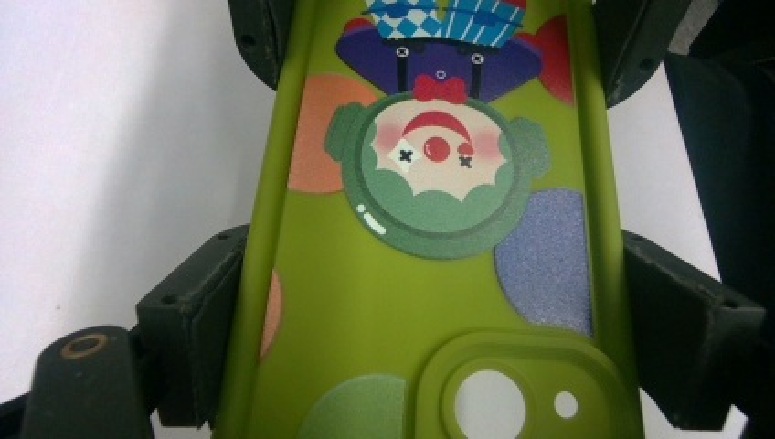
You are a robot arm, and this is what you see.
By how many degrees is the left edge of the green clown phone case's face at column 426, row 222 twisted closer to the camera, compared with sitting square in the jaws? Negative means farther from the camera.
2
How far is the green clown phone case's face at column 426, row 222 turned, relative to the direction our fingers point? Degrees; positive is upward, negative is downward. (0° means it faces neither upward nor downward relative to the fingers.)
37
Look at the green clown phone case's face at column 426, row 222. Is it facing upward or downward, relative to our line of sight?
upward
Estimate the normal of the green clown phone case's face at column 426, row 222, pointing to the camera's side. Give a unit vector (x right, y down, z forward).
x=0.03, y=-0.32, z=-0.95
